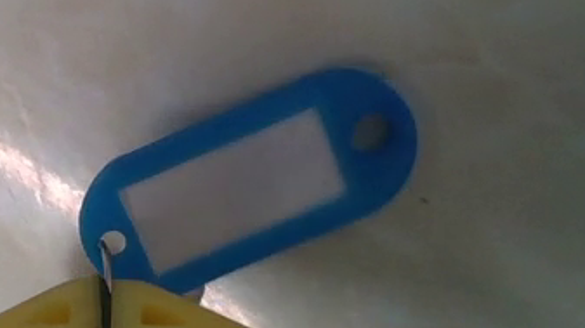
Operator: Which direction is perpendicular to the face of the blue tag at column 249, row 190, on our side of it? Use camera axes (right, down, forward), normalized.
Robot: x=0.07, y=0.27, z=-0.96
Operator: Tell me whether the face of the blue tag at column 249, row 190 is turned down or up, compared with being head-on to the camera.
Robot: Down
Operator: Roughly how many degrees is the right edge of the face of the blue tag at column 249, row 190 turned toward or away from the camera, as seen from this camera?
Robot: Away by 1 deg
